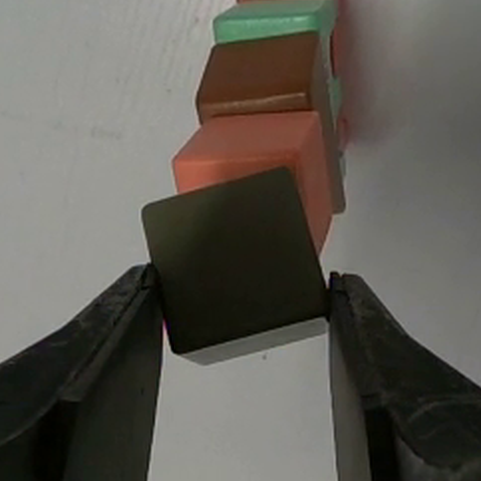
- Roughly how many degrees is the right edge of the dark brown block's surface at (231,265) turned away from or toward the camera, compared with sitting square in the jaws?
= toward by 2 degrees
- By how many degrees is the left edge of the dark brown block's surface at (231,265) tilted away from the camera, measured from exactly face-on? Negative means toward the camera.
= 6
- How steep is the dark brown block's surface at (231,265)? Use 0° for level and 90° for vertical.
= 32 degrees
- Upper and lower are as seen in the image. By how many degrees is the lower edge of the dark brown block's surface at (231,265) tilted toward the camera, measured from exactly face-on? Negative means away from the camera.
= 3
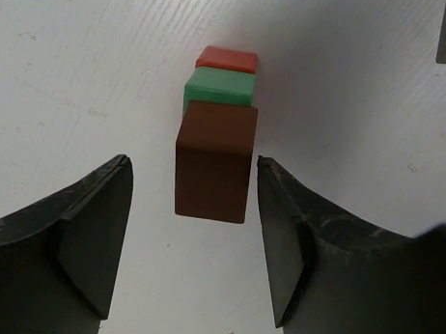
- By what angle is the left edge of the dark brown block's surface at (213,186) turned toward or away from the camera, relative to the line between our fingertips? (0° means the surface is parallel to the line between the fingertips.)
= away by 11 degrees
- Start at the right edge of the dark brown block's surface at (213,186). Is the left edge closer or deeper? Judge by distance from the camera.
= deeper
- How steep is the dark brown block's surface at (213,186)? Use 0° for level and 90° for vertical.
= 7 degrees
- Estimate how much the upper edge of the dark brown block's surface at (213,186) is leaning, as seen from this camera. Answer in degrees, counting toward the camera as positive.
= 40
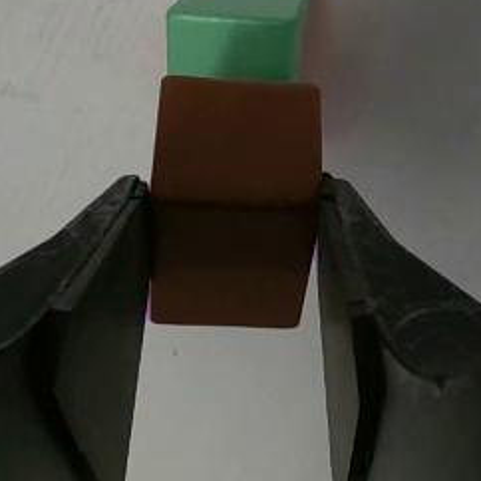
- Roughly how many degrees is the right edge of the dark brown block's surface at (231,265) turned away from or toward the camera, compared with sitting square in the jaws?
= away by 1 degree
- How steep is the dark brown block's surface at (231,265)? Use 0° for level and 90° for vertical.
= 20 degrees
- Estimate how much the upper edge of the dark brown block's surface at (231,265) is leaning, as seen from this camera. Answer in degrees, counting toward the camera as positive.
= 51
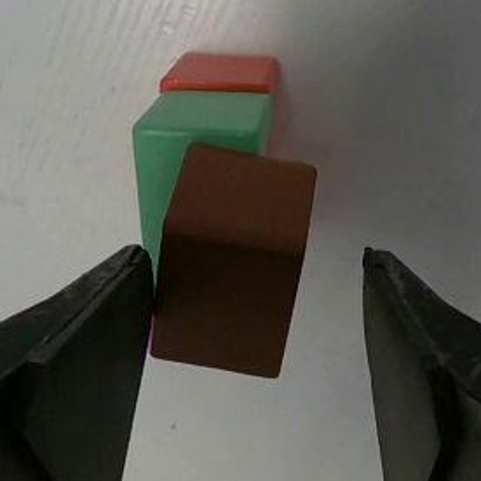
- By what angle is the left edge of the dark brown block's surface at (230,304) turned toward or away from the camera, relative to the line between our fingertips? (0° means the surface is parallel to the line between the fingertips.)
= away by 4 degrees
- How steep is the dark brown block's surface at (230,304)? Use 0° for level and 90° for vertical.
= 3 degrees
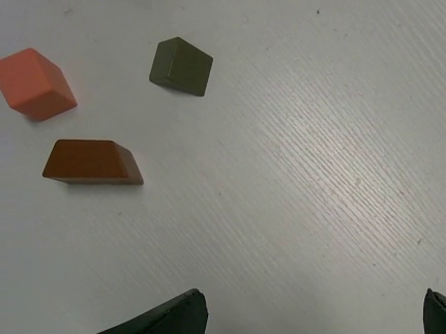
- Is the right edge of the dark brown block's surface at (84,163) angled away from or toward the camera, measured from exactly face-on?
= toward
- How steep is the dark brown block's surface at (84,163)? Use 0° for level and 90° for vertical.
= 1 degree
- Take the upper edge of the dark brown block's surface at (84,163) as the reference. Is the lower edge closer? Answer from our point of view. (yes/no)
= yes
